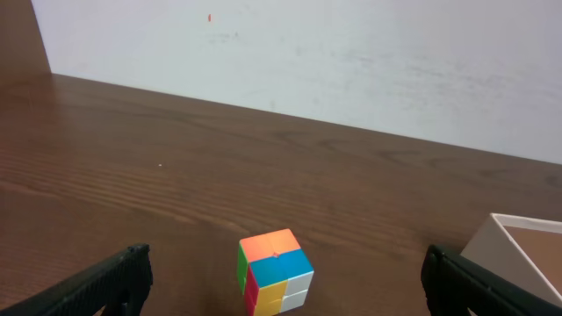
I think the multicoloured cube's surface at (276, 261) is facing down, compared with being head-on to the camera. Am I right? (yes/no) No.
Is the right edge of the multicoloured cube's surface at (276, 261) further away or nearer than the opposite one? Further away.
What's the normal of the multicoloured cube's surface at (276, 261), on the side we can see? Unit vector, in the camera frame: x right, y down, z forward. x=0.13, y=-0.83, z=-0.54
